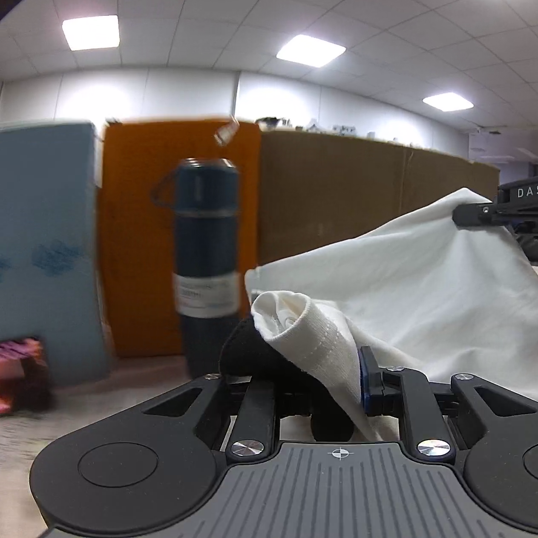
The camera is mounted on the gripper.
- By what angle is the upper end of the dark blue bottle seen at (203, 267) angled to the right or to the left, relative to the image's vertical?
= 0 degrees
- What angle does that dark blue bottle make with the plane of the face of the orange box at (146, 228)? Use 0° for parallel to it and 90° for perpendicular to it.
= 1 degree
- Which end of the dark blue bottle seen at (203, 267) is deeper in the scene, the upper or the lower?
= lower
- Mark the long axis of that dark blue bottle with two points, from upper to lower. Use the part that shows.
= (209, 158) and (208, 377)
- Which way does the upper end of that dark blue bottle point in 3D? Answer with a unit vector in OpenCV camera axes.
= [0.04, -0.98, -0.19]
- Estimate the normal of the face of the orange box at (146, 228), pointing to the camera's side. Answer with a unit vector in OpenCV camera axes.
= [0.13, 0.17, -0.98]
